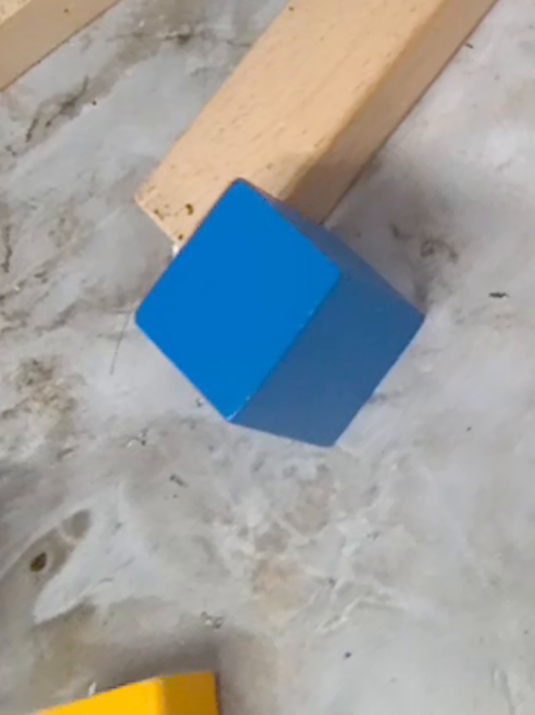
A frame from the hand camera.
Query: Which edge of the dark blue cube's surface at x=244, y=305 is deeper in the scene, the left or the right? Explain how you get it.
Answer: Normal (right, down, forward): x=-0.54, y=-0.20, z=-0.82
Result: Left.
